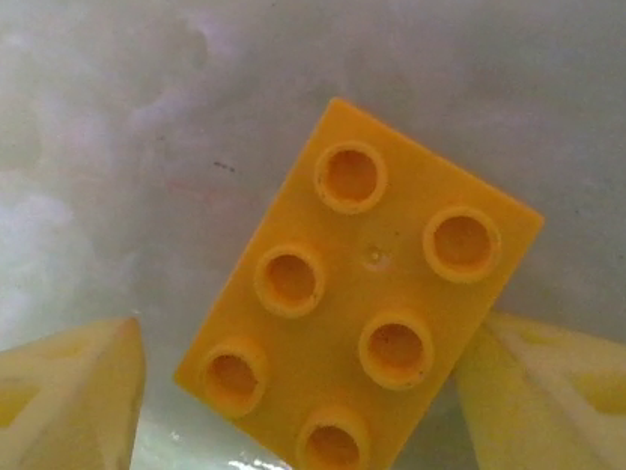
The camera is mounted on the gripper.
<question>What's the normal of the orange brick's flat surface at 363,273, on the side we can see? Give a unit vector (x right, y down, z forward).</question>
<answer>x=-0.20, y=0.18, z=-0.96</answer>
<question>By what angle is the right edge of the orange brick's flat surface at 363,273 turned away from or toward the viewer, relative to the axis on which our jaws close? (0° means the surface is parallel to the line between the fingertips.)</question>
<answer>toward the viewer by 13 degrees</answer>
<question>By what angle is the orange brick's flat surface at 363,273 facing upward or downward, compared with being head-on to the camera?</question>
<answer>downward by 14 degrees</answer>
